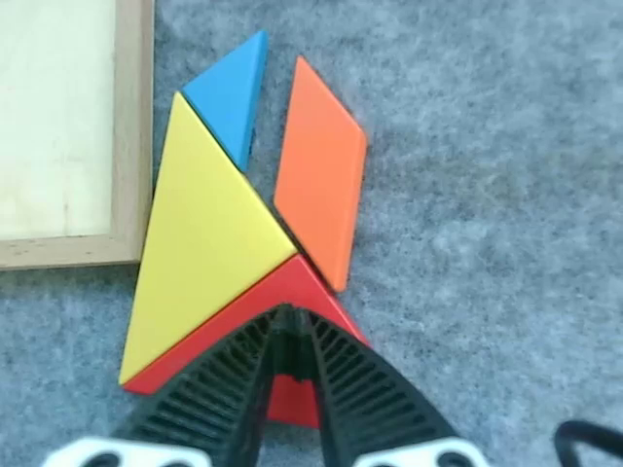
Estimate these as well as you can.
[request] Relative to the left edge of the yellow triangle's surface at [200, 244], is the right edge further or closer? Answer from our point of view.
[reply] closer
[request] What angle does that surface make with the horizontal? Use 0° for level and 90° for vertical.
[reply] 3 degrees
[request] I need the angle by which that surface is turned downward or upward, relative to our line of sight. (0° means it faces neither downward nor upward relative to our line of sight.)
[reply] up by 7 degrees
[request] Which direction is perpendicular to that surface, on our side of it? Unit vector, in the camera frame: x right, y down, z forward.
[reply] (-0.21, -0.14, -0.97)
